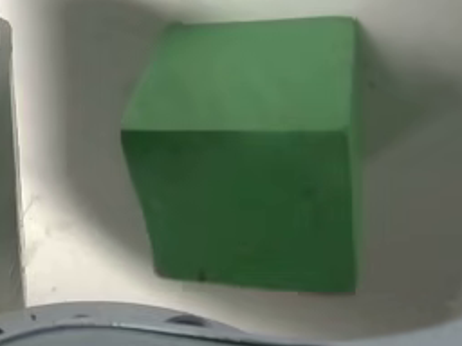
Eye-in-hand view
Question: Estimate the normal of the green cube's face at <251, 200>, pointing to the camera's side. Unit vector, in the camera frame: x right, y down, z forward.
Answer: x=-0.07, y=0.56, z=-0.83

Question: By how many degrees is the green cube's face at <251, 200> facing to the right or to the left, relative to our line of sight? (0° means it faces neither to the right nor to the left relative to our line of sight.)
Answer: left by 4°

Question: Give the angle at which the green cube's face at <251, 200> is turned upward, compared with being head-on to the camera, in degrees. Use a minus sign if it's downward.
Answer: -36

